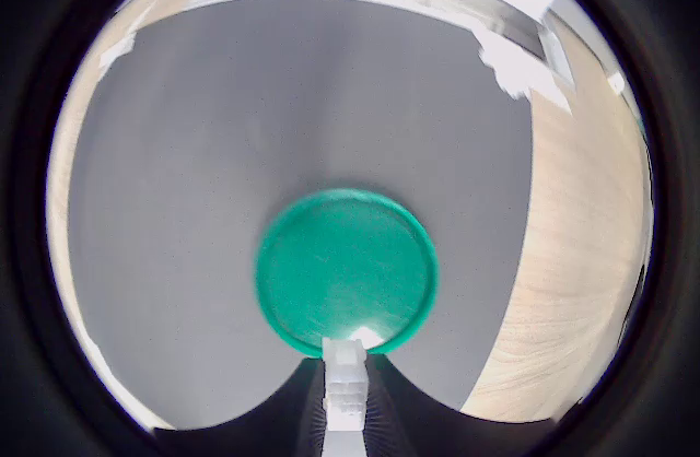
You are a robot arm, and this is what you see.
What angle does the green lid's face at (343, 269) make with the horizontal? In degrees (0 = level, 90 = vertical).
1°.
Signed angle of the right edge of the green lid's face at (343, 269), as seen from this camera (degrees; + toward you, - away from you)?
-1
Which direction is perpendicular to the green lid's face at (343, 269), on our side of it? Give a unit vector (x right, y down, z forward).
(0.04, 0.04, -1.00)
